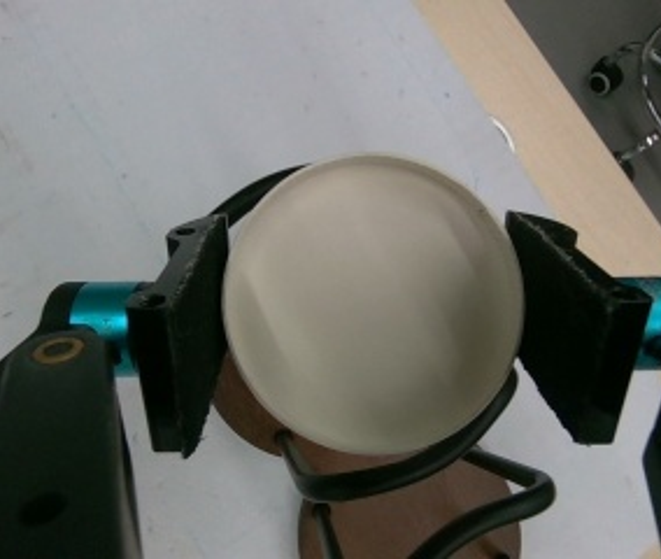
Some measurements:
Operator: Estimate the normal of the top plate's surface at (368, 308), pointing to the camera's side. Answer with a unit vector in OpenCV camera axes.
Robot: [-0.01, -0.06, -1.00]
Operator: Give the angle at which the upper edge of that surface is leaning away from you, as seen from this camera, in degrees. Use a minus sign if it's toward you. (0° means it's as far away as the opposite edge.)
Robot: 0
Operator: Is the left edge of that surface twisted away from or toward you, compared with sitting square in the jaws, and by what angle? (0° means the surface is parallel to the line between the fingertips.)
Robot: 2° away from me.
